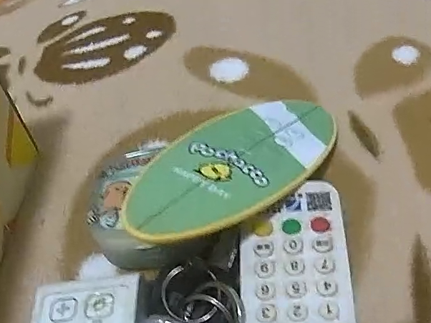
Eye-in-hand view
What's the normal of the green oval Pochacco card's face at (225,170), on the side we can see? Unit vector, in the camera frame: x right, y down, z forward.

x=0.12, y=-0.82, z=-0.57

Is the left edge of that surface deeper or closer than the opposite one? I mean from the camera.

Closer.

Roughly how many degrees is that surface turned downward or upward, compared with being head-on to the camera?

54° upward.

